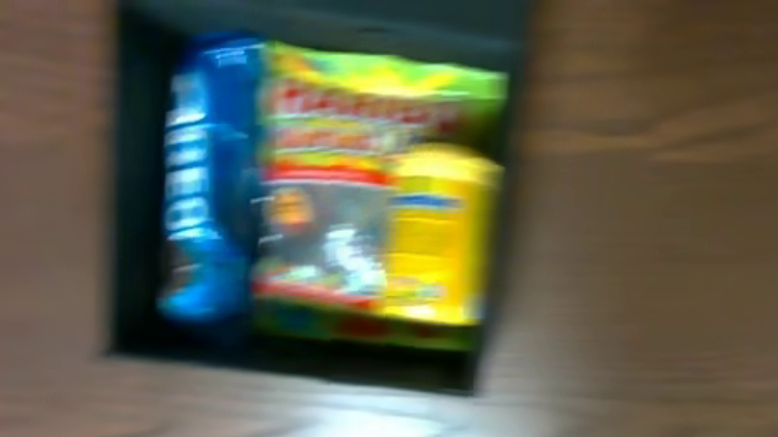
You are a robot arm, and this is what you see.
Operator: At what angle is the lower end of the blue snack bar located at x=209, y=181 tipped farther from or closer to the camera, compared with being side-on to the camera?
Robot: Closer by 5 deg
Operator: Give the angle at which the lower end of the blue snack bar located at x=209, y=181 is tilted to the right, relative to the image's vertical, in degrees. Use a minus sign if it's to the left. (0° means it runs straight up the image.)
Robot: -3
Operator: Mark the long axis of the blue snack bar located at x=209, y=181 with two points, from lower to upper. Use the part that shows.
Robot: x=203, y=323 and x=216, y=28
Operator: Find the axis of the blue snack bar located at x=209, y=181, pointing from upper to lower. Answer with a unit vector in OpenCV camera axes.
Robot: [-0.08, 0.99, -0.06]
